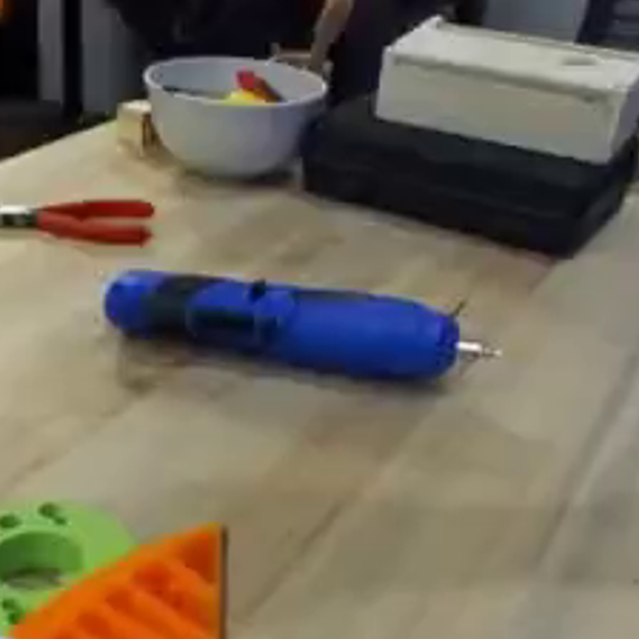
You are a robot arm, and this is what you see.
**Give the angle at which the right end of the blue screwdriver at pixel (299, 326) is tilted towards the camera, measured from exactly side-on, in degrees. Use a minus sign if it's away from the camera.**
9

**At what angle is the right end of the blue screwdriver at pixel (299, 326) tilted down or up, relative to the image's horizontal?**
down by 9 deg

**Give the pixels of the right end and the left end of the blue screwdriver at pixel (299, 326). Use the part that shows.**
(496, 359) and (106, 295)

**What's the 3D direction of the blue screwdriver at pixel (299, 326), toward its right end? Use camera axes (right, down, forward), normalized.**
(0.98, 0.17, -0.13)

